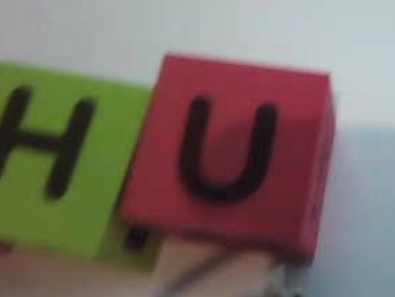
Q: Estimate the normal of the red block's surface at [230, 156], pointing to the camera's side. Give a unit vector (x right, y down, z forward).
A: (-0.25, -0.26, -0.93)
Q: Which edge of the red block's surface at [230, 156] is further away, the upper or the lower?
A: The upper edge.
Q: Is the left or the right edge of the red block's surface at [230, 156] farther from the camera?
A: The left edge.
